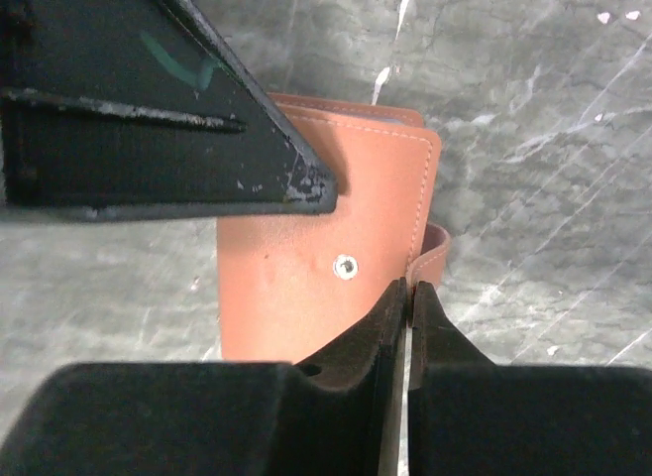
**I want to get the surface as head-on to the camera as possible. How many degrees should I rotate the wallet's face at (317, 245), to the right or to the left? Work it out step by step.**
Normal (right, down, forward): [-0.17, 0.35, -0.92]
Result: turn it to the right by 12 degrees

